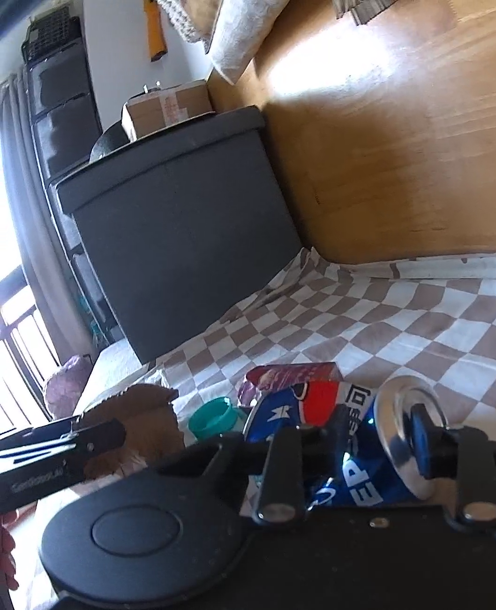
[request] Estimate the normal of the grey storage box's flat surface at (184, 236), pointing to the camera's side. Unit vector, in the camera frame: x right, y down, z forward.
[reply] (0.27, 0.09, -0.96)
